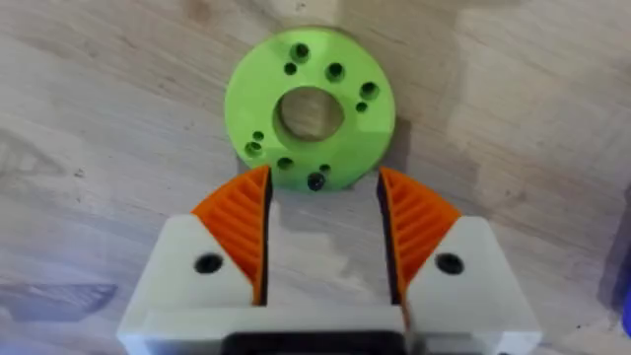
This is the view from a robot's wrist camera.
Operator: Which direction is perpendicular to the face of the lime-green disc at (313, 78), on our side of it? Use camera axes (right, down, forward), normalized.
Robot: (-0.01, 0.45, -0.89)
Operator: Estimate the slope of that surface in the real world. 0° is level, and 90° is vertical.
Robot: 3 degrees
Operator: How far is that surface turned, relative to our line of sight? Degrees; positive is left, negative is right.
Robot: 1
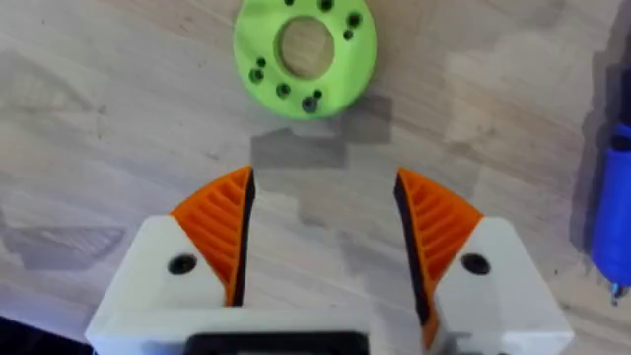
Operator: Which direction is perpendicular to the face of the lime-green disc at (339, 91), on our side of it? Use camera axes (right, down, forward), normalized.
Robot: (0.01, 0.30, -0.96)
